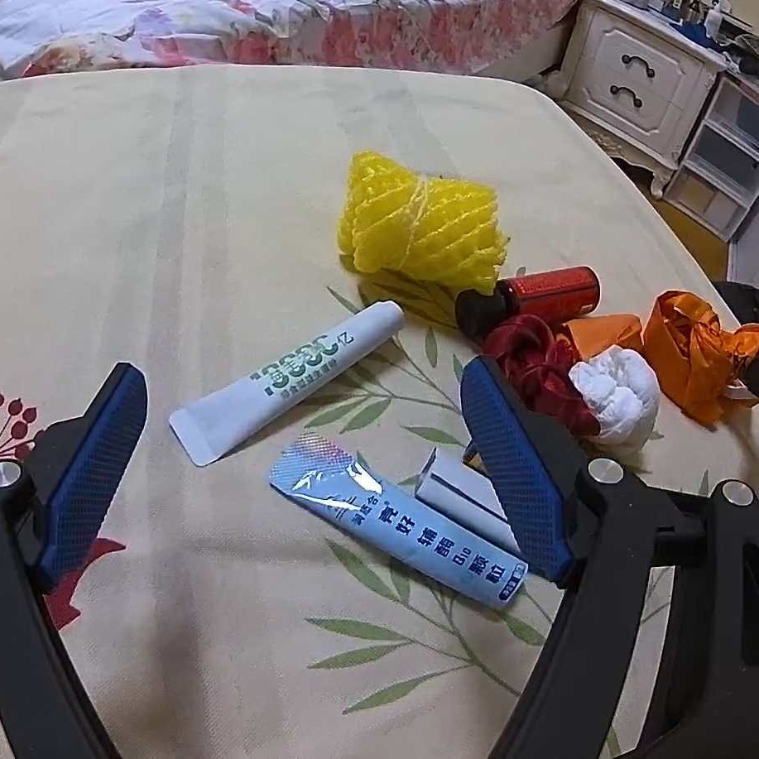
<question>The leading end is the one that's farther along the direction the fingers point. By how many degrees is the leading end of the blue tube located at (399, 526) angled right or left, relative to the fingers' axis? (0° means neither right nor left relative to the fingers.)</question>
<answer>left by 52 degrees</answer>
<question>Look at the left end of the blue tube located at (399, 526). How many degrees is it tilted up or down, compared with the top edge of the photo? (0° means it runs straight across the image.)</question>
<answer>up by 32 degrees</answer>
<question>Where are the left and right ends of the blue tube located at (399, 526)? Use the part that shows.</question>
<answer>(284, 448) and (517, 594)</answer>
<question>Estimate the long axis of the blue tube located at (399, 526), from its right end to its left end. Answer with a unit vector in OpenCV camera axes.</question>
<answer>[-0.83, -0.50, 0.26]</answer>
